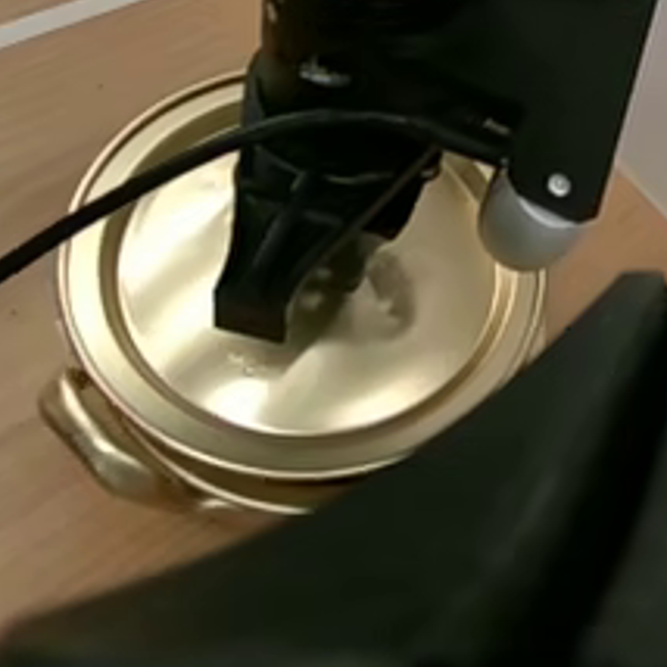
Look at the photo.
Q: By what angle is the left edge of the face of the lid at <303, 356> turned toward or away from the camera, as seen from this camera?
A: toward the camera by 14 degrees
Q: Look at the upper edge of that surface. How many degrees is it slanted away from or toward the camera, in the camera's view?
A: away from the camera by 27 degrees
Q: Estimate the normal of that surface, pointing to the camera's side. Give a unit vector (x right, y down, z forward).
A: x=0.23, y=-0.46, z=-0.85
